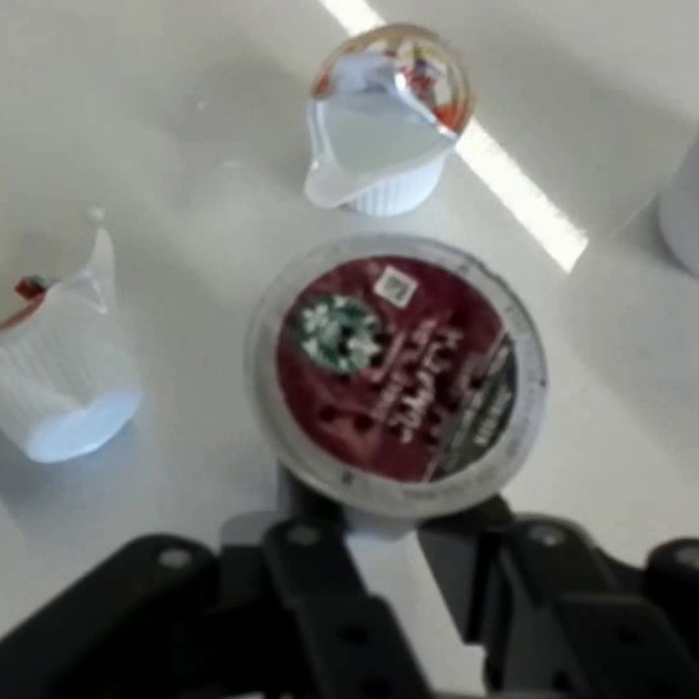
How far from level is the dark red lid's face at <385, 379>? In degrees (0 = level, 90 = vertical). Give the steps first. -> Normal (right, down, forward): [0.08, -0.31, -0.95]
Up: [0.08, -0.37, -0.93]
Result: 4°
